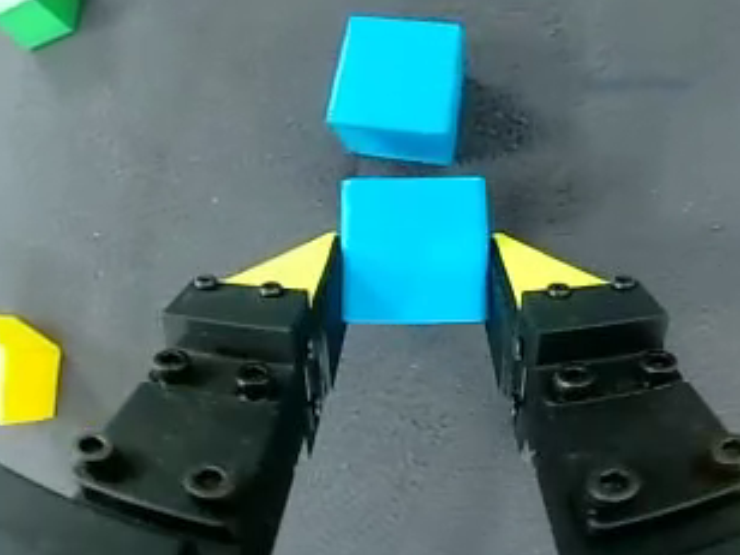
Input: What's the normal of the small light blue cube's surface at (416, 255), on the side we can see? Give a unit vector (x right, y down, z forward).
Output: (-0.08, 0.04, -1.00)
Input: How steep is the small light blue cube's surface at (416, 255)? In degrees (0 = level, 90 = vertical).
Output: 8°
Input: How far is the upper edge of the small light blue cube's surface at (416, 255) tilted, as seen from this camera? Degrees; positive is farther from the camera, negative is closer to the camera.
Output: 0
